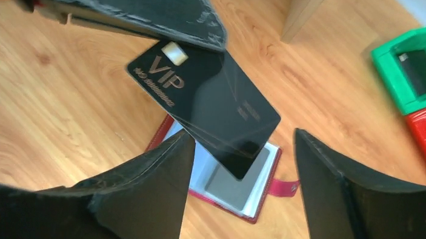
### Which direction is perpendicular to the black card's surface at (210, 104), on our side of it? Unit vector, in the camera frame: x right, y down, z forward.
[0.34, -0.12, -0.93]

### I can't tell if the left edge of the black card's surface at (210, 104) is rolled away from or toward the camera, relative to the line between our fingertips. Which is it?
Toward the camera

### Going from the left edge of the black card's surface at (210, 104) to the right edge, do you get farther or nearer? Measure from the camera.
Farther

